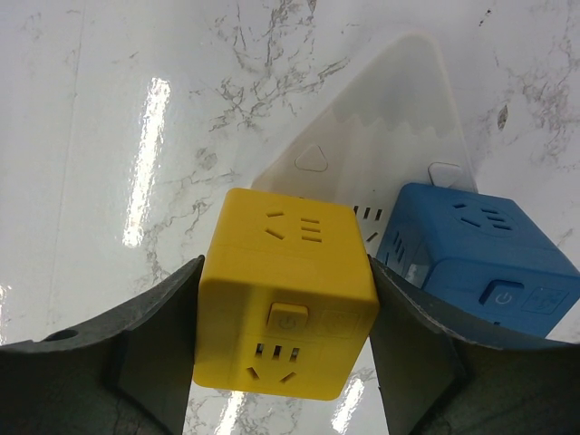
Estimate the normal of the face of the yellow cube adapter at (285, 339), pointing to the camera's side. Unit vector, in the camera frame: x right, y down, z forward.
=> x=0.00, y=0.41, z=-0.91
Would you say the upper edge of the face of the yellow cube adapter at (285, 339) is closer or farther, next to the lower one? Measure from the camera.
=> closer
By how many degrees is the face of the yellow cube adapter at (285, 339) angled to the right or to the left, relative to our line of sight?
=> left by 1°
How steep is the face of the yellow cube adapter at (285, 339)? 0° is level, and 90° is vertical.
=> 5°
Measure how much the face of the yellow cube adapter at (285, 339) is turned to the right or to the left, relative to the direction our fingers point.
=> 0°
